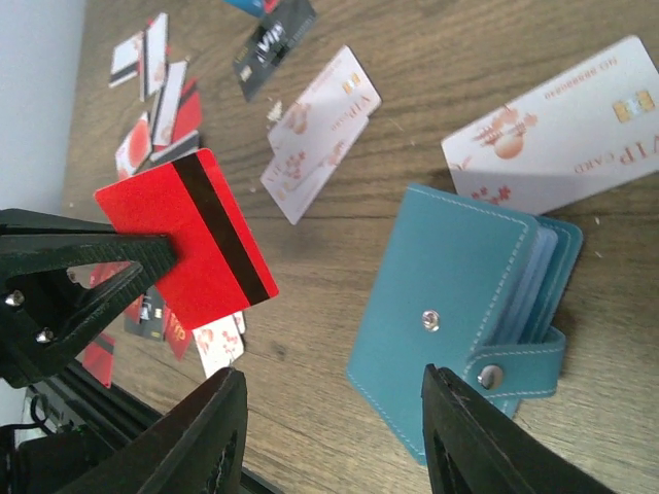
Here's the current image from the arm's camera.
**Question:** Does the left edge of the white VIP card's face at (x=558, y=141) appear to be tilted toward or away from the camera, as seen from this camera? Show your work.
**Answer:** Normal (right, down, forward): x=-0.65, y=-0.10, z=-0.75
Result: Away

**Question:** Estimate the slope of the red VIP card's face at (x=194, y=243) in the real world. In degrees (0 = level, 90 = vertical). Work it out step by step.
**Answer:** Normal (right, down, forward): x=0.23, y=0.43, z=-0.87
Up: x=-0.65, y=-0.09, z=-0.75
Result: 62°

